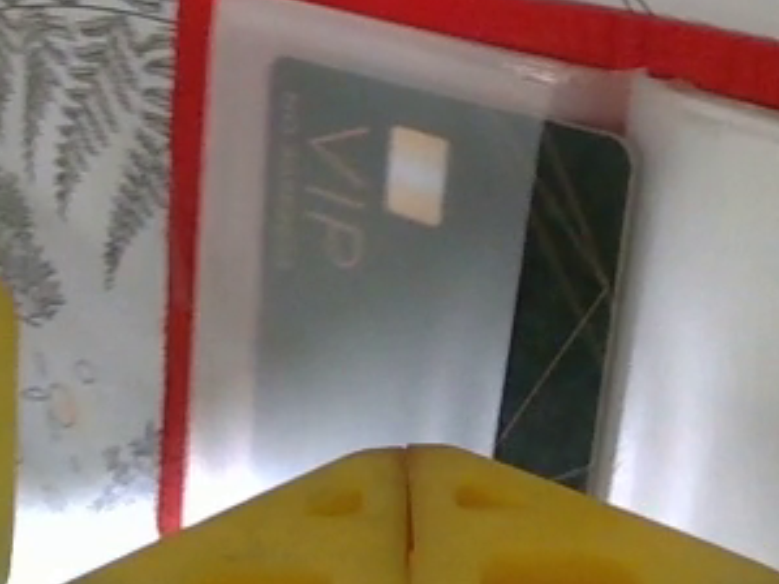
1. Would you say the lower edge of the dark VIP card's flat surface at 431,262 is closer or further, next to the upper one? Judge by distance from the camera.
further
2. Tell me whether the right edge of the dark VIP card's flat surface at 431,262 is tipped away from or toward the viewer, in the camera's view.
toward
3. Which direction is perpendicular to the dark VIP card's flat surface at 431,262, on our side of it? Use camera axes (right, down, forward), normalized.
x=-0.64, y=0.27, z=-0.72
